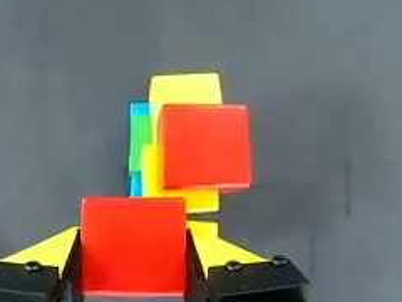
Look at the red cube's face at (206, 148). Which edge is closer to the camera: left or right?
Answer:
the left edge
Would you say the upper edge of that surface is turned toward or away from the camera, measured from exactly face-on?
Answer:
away from the camera
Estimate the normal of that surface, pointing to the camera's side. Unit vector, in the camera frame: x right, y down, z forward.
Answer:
x=0.17, y=-0.17, z=-0.97
